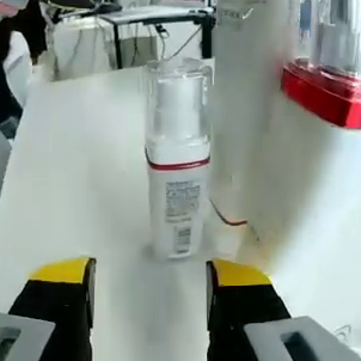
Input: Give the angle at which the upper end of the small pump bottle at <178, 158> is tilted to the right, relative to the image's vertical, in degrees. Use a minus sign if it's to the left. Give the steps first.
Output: Ends: upper <175, 58>; lower <177, 259>
Result: -1
